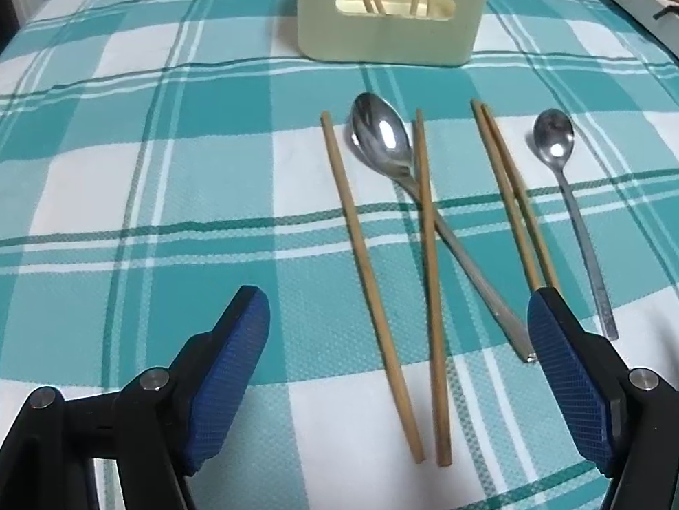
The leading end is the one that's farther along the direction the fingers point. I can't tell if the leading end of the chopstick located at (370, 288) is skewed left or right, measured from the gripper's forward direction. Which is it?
left
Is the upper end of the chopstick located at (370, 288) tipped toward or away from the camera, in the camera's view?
away
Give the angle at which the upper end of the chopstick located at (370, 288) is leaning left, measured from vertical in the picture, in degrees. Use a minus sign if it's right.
16
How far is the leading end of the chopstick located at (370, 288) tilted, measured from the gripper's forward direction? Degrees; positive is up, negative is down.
35
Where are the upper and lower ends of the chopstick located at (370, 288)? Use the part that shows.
(324, 111) and (422, 462)
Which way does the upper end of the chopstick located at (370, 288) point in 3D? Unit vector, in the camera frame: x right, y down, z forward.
(-0.19, -0.84, 0.51)
